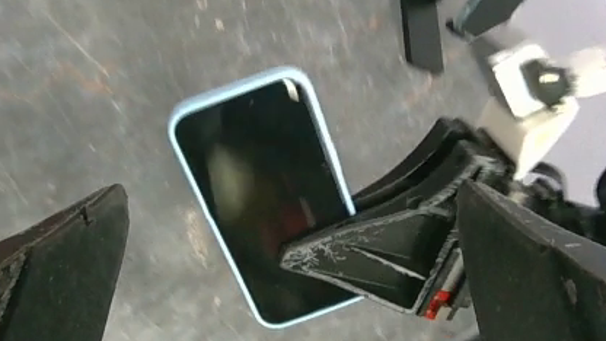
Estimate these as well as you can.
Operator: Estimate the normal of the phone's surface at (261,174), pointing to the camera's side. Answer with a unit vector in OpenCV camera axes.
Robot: x=0.21, y=0.42, z=-0.88
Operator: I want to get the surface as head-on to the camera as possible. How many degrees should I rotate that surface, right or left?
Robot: turn it 10° left
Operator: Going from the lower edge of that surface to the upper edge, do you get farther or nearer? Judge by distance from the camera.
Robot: nearer
